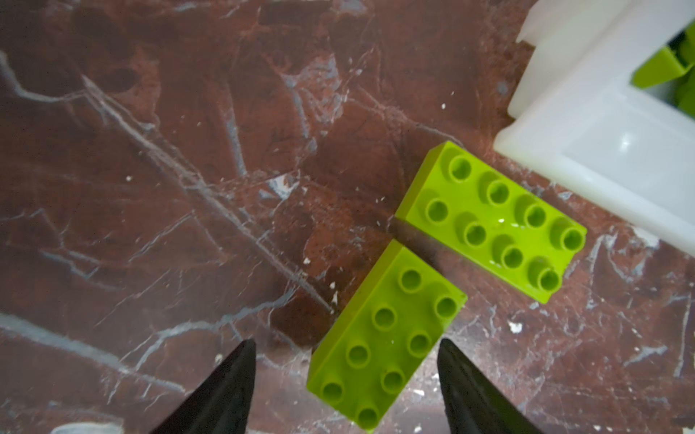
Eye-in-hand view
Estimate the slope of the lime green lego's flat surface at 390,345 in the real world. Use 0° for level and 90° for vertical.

3 degrees

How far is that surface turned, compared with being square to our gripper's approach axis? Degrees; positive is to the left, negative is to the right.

1

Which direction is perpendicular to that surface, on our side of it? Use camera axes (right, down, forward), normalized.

(0.01, 0.03, -1.00)

